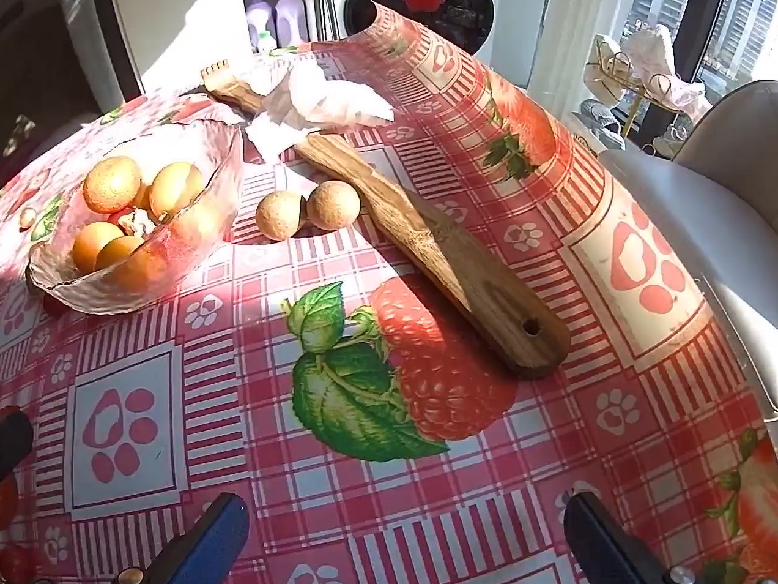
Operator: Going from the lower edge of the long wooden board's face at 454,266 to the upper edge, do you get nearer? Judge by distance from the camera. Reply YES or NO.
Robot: NO
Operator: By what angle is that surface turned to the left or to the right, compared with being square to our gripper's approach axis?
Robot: 0 degrees
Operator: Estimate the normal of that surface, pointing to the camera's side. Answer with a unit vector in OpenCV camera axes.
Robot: [-0.04, -0.61, -0.79]
